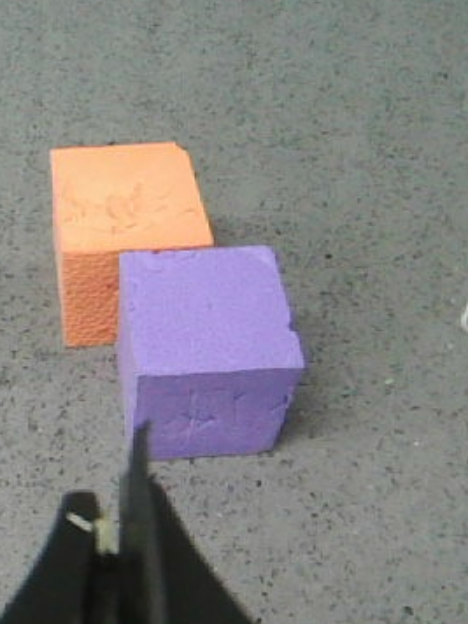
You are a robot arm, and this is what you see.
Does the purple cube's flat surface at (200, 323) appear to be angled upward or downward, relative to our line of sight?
up
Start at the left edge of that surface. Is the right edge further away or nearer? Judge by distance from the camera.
further away
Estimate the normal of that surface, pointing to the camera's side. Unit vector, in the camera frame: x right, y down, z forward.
x=0.14, y=-0.65, z=-0.75
